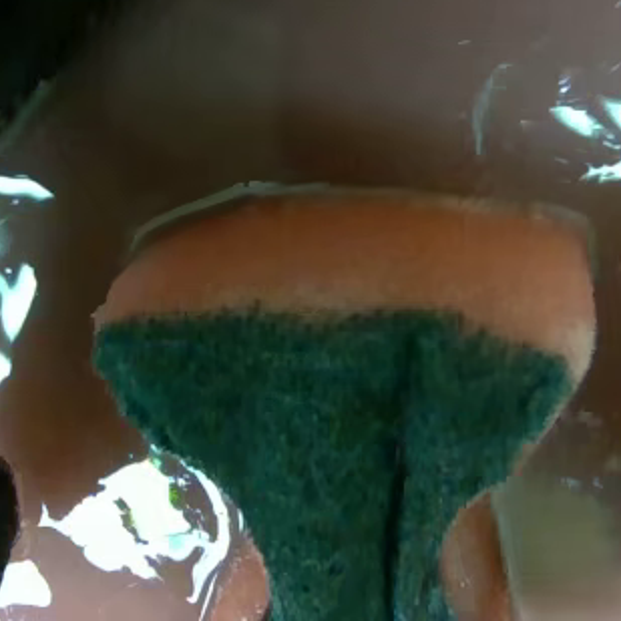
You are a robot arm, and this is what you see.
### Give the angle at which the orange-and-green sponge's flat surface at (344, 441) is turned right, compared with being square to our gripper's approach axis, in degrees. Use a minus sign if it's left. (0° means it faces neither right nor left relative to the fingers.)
-5

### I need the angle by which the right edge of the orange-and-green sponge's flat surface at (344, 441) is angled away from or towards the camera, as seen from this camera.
4 degrees towards the camera.

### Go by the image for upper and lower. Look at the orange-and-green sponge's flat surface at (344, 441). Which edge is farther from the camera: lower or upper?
The lower edge.

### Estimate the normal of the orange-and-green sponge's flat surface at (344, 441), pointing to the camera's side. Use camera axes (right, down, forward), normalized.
x=-0.12, y=0.32, z=-0.94

